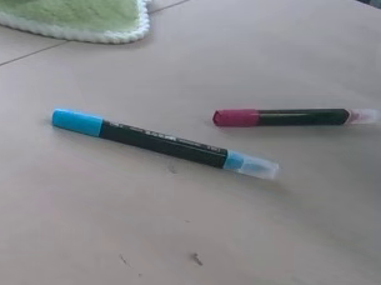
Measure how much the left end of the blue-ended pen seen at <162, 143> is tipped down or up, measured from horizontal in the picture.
14 deg up.
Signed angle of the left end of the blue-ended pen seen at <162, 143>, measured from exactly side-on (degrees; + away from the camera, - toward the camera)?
-5
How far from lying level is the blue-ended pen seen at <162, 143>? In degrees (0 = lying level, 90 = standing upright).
0 deg.
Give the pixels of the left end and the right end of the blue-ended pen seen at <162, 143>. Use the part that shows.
<52, 115> and <277, 172>
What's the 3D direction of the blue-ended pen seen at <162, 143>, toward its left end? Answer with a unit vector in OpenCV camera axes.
[-0.95, -0.27, -0.13]
